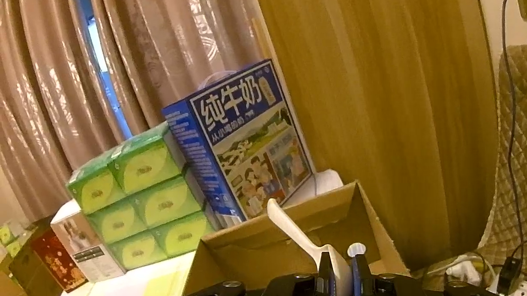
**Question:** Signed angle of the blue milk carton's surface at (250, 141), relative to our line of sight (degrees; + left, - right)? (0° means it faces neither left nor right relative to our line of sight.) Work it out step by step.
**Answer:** Normal (right, down, forward): (0.69, -0.06, -0.72)
Result: -41

